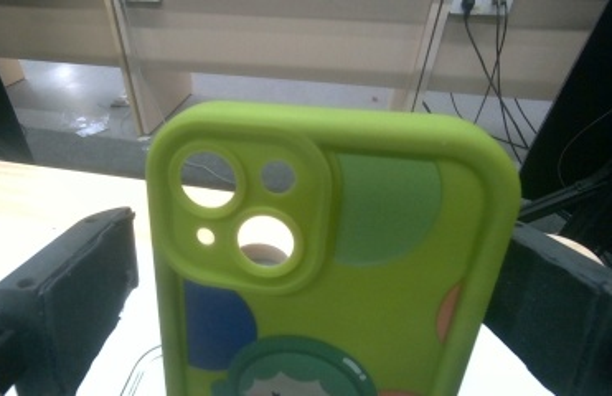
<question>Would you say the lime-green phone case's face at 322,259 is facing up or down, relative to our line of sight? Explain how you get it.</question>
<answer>Normal (right, down, forward): [-0.04, 0.36, -0.93]
Result: Down.</answer>
